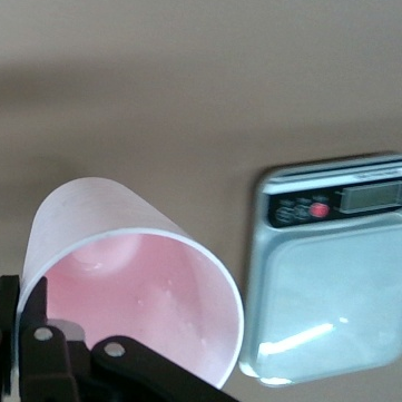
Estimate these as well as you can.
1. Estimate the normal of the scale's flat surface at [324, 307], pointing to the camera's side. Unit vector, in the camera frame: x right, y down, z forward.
[0.47, 0.40, -0.79]
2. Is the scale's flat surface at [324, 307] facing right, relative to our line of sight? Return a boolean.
true
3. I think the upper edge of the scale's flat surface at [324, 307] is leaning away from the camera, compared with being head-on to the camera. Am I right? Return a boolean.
false
